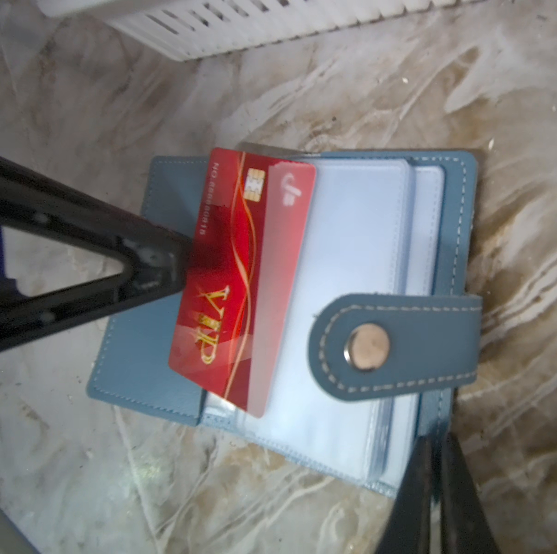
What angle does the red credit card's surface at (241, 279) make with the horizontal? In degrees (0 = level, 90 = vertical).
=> 1 deg
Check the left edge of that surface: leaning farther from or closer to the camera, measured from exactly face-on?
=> Farther
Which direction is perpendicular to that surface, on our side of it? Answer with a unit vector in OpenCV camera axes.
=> x=-0.72, y=-0.04, z=-0.70
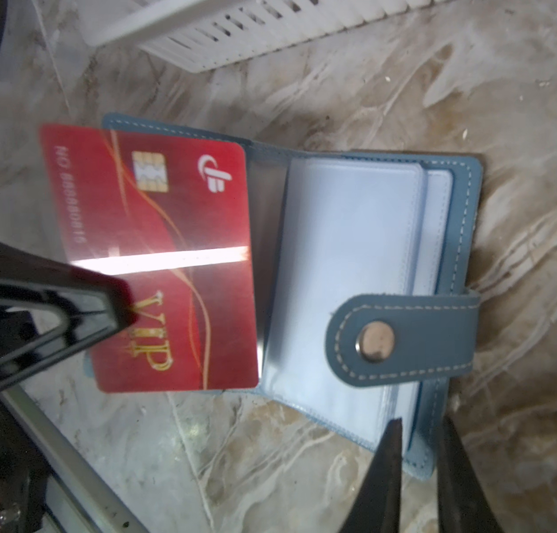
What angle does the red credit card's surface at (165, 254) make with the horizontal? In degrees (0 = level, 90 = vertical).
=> 41 deg
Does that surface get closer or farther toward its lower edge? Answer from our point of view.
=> Farther
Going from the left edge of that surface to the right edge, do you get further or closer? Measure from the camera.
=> Closer
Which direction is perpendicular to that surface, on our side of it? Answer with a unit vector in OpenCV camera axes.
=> x=-0.19, y=0.27, z=-0.95
